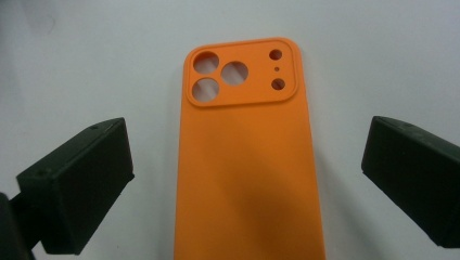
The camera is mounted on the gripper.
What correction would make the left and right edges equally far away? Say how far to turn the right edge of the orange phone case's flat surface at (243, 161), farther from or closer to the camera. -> turn it 6 deg farther from the camera
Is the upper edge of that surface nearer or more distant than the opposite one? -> more distant
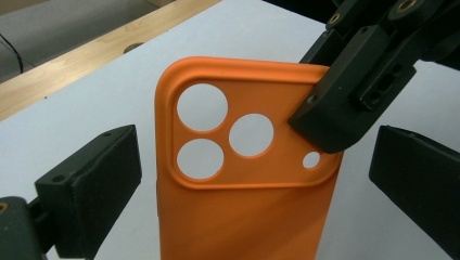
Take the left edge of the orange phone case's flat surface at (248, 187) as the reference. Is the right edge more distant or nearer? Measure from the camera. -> more distant
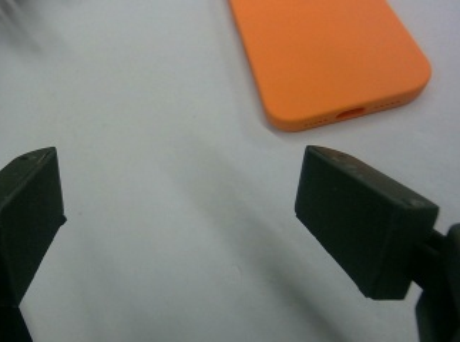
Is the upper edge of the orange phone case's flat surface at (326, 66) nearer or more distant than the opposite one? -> more distant
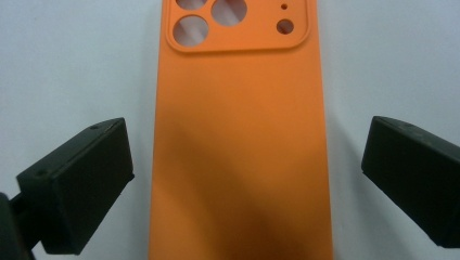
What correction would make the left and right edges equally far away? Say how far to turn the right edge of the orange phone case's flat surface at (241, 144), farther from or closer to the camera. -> turn it 2 deg farther from the camera
